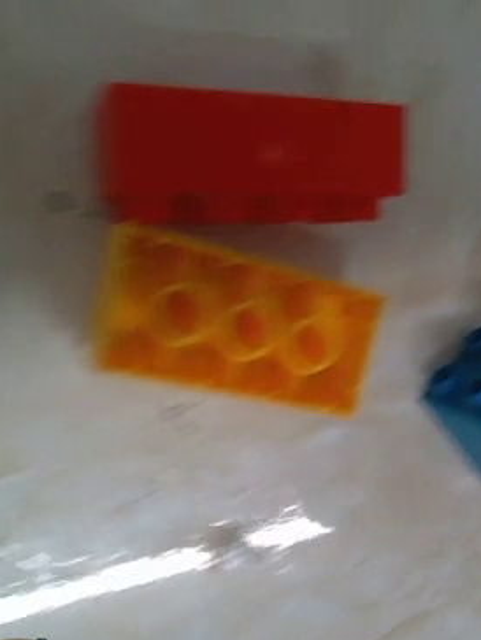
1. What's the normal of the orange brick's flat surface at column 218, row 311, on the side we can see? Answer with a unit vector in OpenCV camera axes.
(0.32, 0.11, -0.94)
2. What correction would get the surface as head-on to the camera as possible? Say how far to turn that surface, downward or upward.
turn it 6 deg upward
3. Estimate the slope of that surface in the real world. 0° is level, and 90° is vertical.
1 deg
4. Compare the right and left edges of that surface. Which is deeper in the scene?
the right edge
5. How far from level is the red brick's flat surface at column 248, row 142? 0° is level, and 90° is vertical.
1 deg
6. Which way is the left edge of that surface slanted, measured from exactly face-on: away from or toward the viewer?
toward the viewer
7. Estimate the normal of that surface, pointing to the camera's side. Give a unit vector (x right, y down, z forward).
(0.30, 0.10, -0.95)
